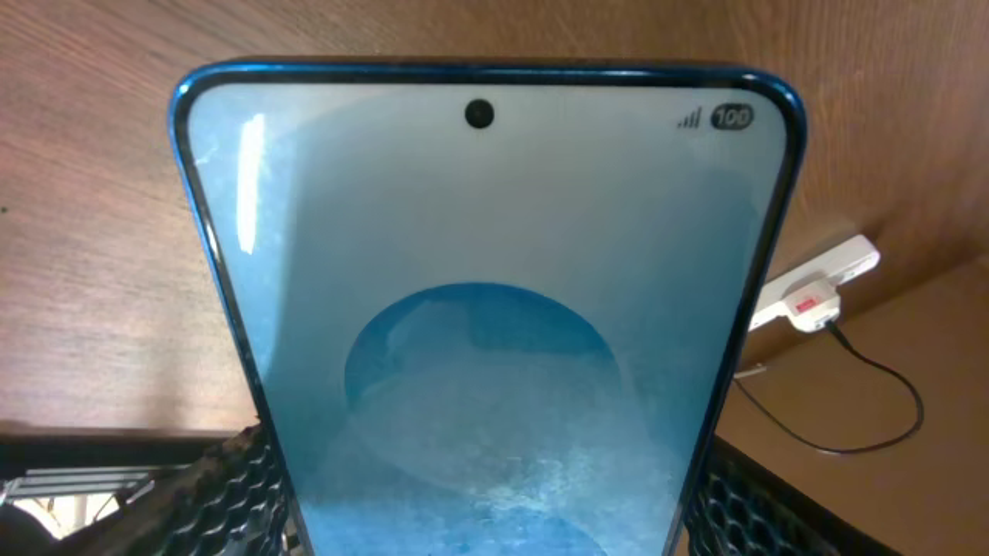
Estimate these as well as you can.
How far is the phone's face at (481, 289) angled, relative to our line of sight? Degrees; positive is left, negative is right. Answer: 4
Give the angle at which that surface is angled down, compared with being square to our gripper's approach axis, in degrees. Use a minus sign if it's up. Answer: 3
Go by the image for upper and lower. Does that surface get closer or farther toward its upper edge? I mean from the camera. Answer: closer
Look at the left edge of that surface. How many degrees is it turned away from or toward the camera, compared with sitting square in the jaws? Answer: away from the camera by 2°
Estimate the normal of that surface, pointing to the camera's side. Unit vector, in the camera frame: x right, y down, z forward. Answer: (-0.04, 0.48, -0.88)
